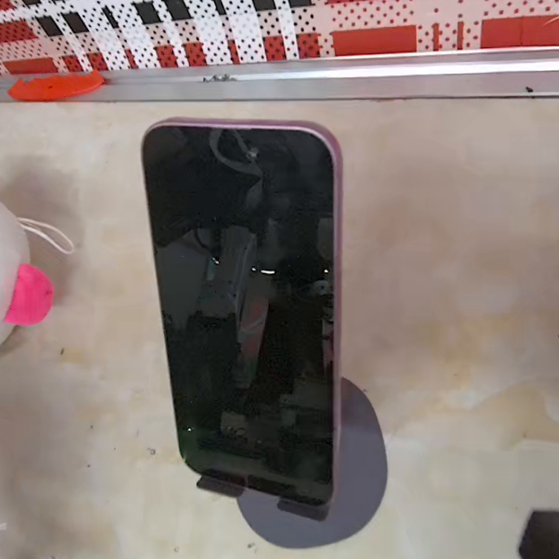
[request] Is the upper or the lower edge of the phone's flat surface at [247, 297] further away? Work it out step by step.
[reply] Normal (right, down, forward): [-0.33, 0.44, -0.84]
Result: the lower edge
